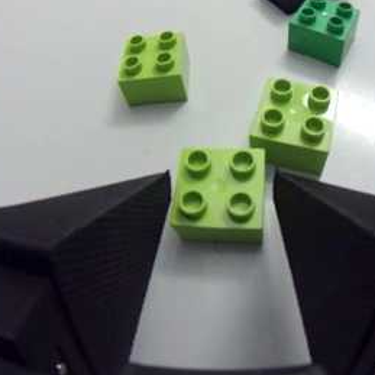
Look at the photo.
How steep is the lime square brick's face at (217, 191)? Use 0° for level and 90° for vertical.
3°

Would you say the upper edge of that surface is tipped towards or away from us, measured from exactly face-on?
Away

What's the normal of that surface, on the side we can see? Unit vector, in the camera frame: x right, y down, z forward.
x=-0.16, y=-0.38, z=-0.91

